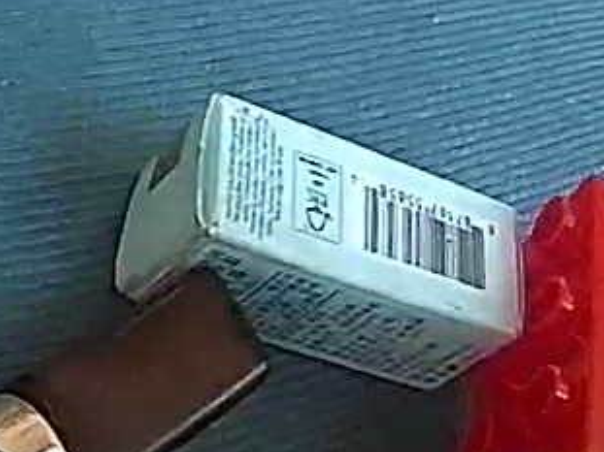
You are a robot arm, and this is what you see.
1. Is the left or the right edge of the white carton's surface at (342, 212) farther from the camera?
The right edge
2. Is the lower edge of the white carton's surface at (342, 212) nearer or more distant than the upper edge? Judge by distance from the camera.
Nearer
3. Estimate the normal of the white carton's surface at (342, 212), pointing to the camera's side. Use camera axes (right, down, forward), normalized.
x=0.56, y=-0.45, z=-0.70
